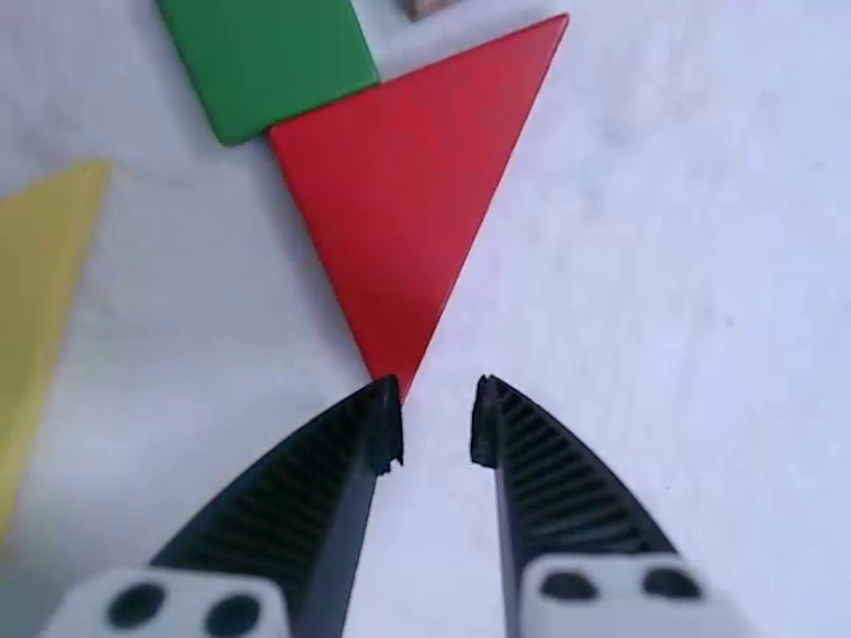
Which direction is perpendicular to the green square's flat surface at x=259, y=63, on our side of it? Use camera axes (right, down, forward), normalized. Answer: x=0.04, y=0.15, z=-0.99
